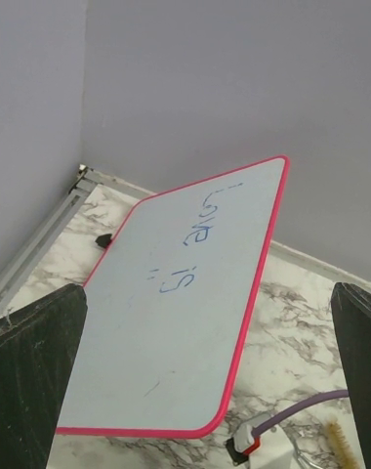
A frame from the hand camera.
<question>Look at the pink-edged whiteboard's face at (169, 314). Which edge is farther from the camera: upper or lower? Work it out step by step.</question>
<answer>Normal (right, down, forward): x=-0.52, y=-0.72, z=-0.46
Result: The upper edge</answer>
